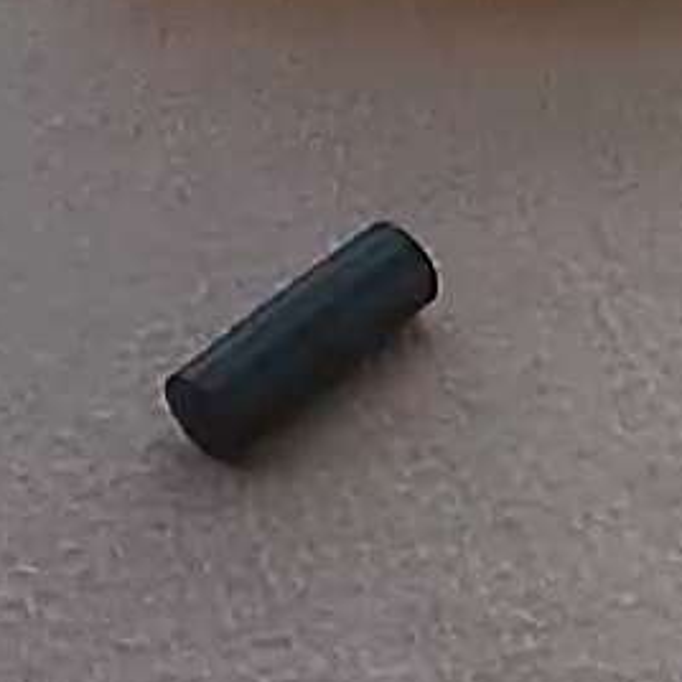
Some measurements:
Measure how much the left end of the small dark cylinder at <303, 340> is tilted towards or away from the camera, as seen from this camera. 30° towards
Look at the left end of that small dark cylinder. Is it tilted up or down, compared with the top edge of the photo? down
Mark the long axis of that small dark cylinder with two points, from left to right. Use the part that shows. <183, 431> and <423, 249>
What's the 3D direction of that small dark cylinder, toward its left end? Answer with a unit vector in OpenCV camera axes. [-0.68, 0.53, -0.51]
